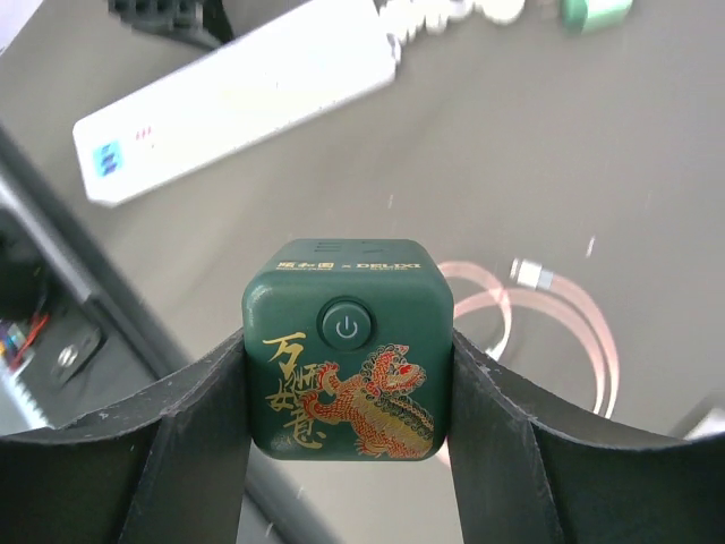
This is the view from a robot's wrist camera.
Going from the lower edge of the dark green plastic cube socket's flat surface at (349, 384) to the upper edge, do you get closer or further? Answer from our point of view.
Closer
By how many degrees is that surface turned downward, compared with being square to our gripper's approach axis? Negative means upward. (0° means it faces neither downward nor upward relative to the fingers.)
-38
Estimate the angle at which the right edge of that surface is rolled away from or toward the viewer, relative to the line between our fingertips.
Toward the viewer by 1 degree
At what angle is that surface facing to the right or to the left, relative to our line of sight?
To the left by 2 degrees
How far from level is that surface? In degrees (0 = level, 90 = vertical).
22 degrees
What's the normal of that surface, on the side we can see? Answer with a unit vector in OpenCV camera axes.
x=0.00, y=0.20, z=-0.98
